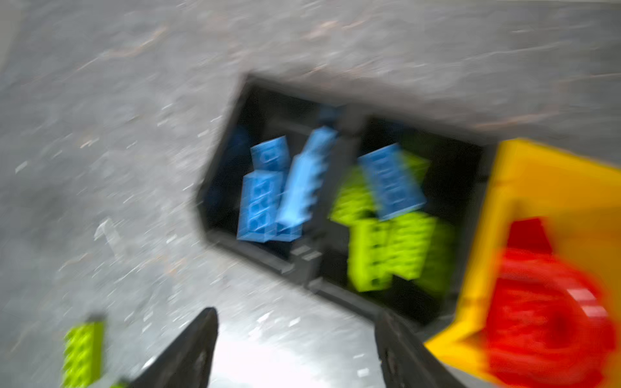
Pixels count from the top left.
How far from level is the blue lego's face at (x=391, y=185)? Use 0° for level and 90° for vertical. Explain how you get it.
Normal (right, down, forward): [-0.32, -0.25, -0.92]
Up: [-0.11, -0.18, -0.98]
Result: 13°
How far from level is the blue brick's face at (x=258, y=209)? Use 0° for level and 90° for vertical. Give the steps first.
Normal (right, down, forward): [-0.10, -0.16, -0.98]
Up: [-0.11, -0.18, -0.98]
Result: 2°
